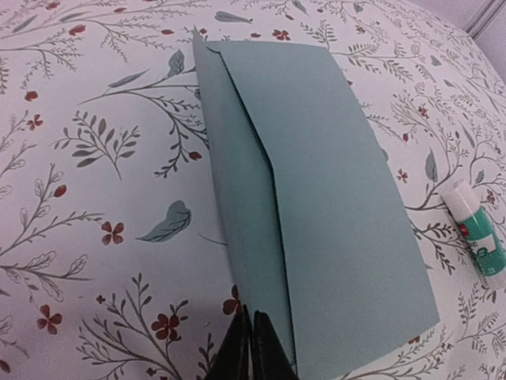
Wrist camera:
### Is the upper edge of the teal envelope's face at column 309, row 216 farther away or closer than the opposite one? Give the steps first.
Normal (right, down, forward): x=0.18, y=-0.38, z=-0.91
Result: Farther away

